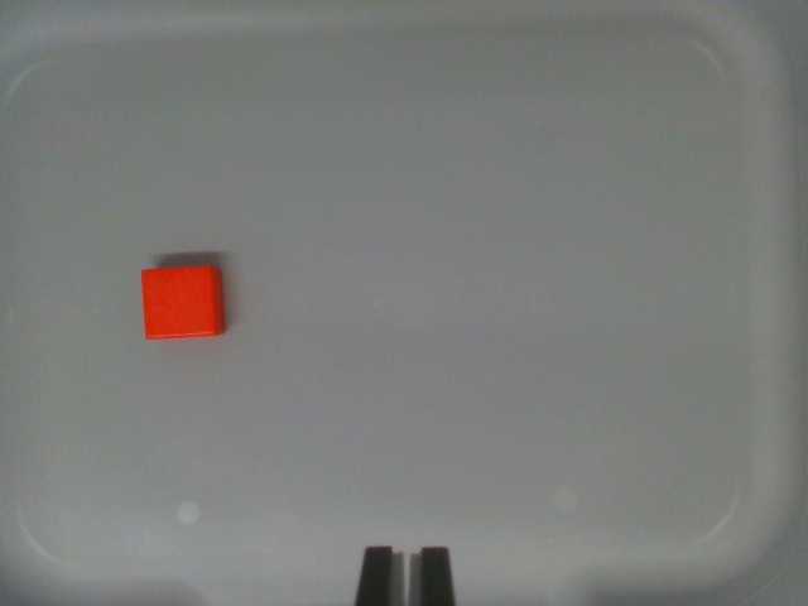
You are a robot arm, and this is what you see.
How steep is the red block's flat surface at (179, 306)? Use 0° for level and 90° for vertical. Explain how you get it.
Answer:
Normal (right, down, forward): (0.00, -0.03, -1.00)
Up: (-0.02, 0.00, -1.00)
Result: 2 deg.
